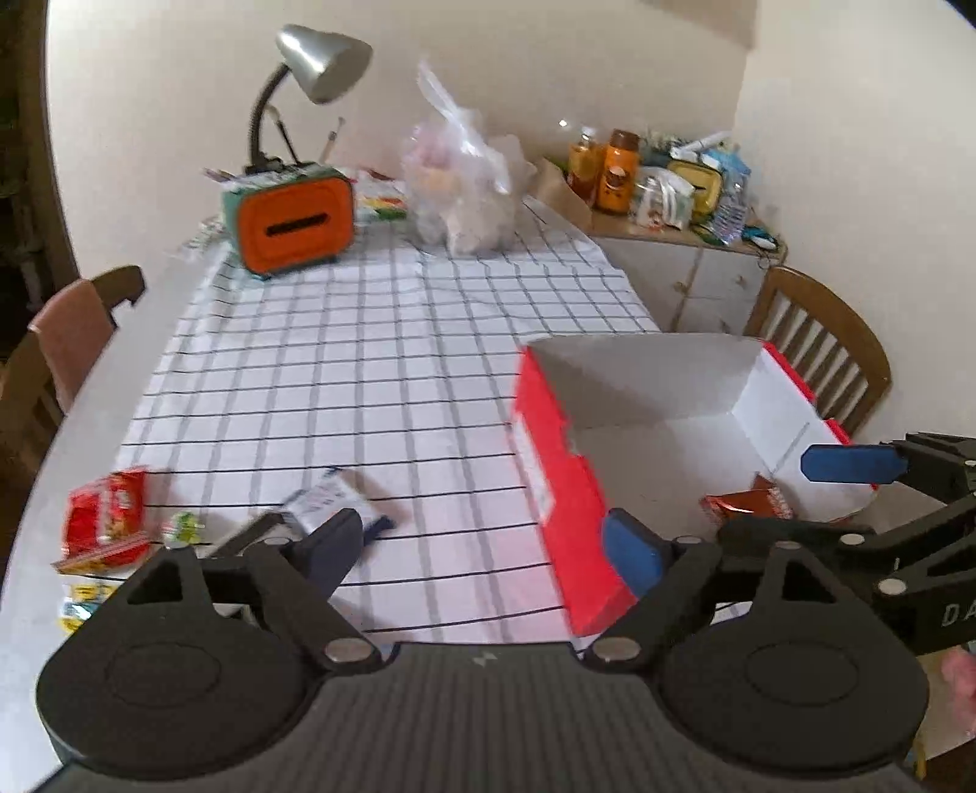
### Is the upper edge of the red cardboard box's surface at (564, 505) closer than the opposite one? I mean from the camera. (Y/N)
Y

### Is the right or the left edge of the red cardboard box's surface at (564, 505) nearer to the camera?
right

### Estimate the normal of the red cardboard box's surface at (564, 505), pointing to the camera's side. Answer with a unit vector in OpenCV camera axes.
x=-0.97, y=0.07, z=-0.22

